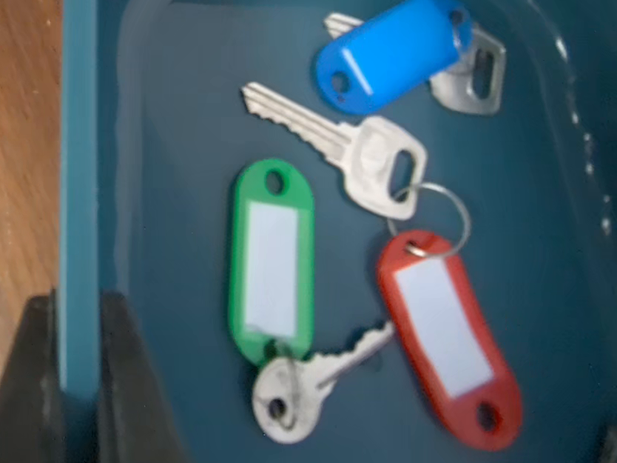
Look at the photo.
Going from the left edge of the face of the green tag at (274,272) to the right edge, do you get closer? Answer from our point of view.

Nope.

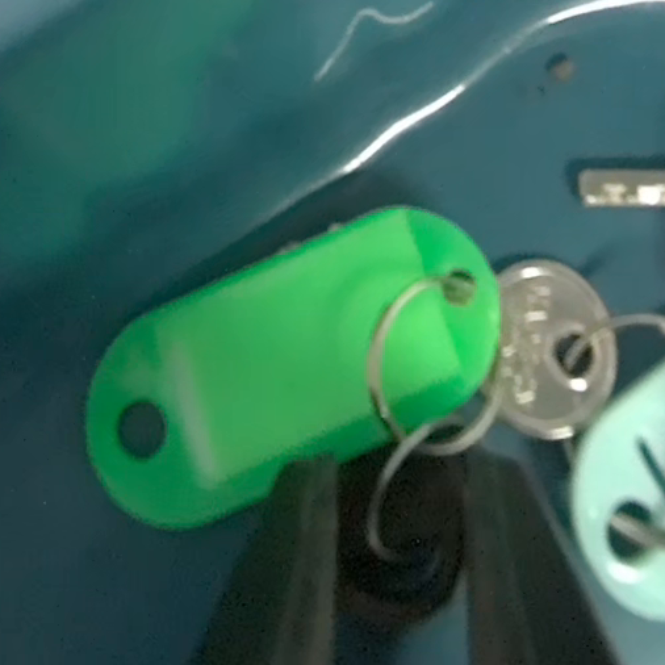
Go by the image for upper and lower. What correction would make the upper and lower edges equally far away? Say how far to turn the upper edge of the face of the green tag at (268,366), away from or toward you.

Turn it away from me by 12°.

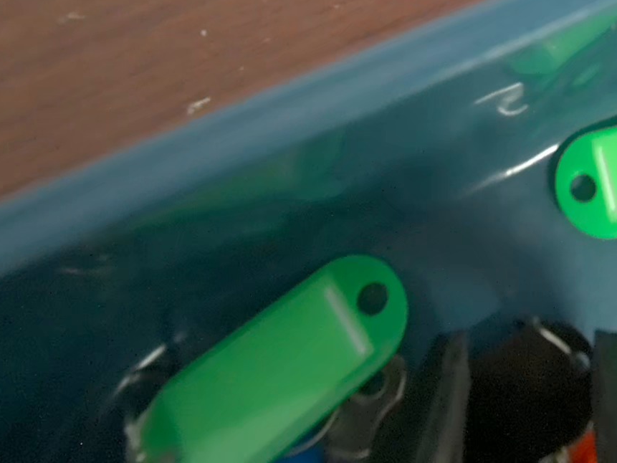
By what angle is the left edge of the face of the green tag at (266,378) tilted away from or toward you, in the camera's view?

Away from me by 17°.

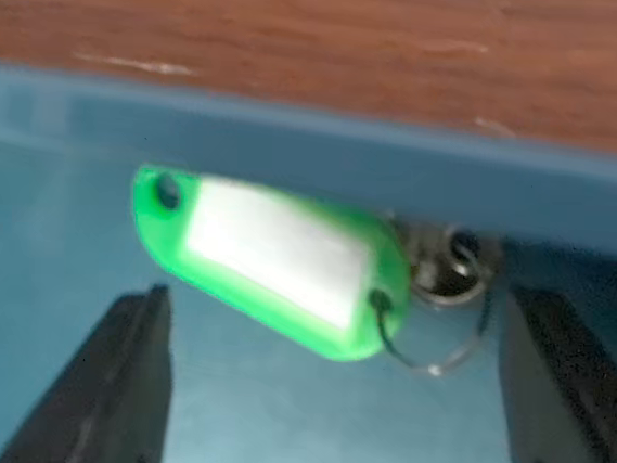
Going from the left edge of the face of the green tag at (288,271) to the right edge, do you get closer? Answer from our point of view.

Yep.

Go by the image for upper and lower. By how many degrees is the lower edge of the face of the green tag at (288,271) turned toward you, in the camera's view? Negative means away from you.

-21

